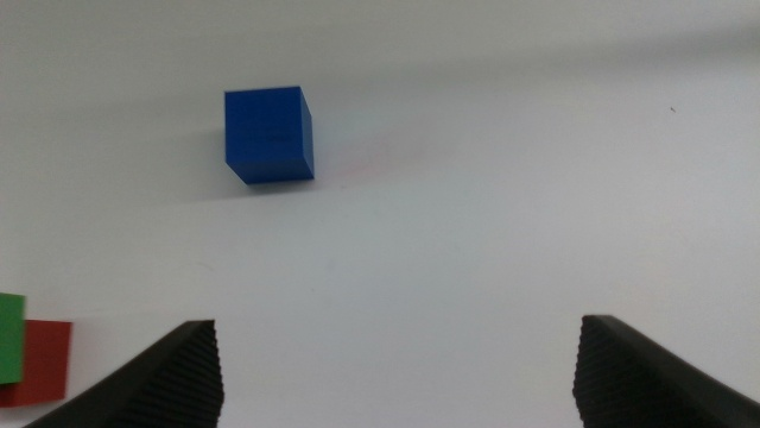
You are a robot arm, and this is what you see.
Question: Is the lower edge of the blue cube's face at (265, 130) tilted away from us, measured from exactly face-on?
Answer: Nope

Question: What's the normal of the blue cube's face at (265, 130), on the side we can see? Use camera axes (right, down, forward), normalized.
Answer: x=0.01, y=-0.19, z=-0.98

